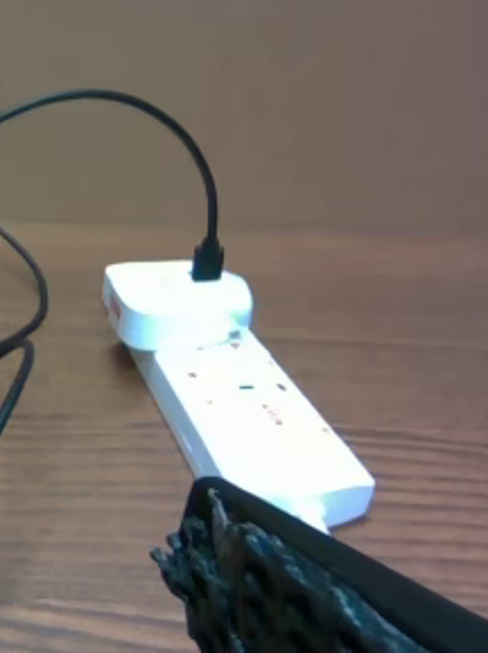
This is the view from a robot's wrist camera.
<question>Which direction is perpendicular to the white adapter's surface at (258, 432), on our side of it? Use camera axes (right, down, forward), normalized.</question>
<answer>[0.20, -0.84, -0.51]</answer>
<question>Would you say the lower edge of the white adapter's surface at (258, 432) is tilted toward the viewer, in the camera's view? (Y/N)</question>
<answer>Y</answer>
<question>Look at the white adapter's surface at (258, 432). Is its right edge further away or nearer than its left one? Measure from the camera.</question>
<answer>Further away.</answer>
